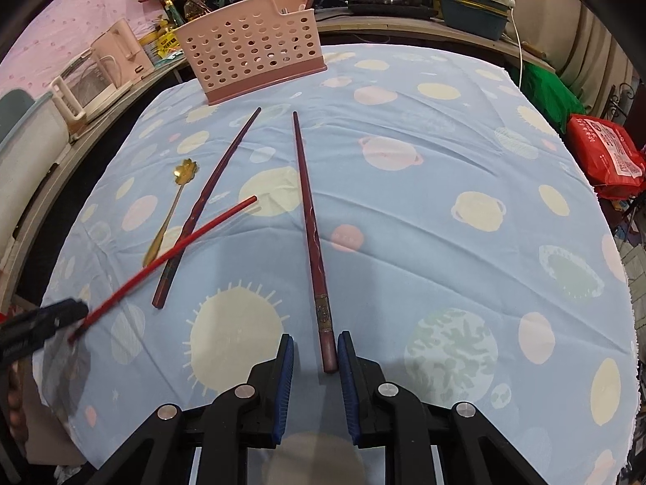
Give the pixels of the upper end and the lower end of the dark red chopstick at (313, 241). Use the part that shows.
(295, 111) and (331, 373)
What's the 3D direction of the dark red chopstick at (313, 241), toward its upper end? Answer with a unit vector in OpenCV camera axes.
(-0.13, -0.82, 0.56)
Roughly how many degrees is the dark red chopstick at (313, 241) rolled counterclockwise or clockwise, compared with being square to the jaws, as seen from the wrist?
9° counterclockwise
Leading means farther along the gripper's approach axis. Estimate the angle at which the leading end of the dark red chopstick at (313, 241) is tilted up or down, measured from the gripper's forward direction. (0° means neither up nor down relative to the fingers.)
49° up
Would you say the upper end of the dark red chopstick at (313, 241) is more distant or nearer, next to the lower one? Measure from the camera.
more distant
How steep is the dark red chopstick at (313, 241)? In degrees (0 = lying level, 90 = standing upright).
0°
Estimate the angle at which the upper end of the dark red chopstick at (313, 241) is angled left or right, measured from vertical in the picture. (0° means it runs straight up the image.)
8° left
